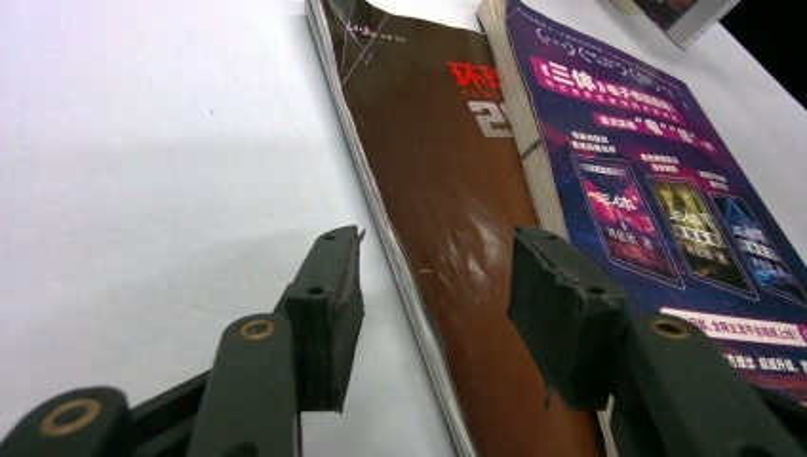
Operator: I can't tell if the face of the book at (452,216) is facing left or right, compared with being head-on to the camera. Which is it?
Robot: Right.
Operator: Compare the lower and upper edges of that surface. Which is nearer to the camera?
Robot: The lower edge.
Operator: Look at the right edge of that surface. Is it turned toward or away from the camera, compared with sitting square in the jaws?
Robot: Away from the camera.
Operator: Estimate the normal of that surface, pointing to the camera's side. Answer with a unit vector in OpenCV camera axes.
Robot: [0.39, -0.50, -0.77]
